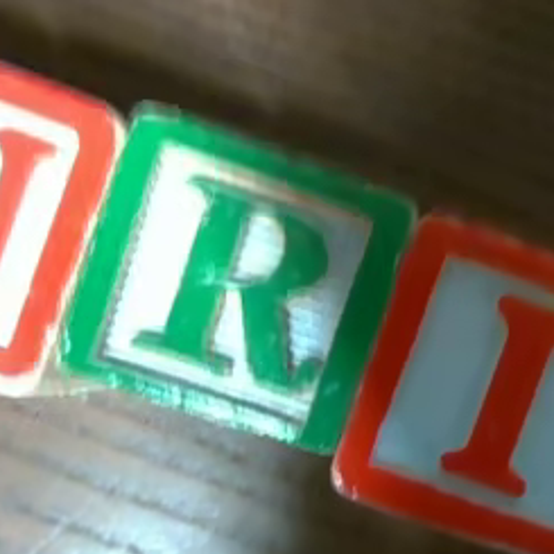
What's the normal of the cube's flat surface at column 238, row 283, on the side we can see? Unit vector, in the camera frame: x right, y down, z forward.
[-0.15, -0.12, -0.98]
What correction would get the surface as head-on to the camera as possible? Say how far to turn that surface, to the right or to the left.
turn it 11° right
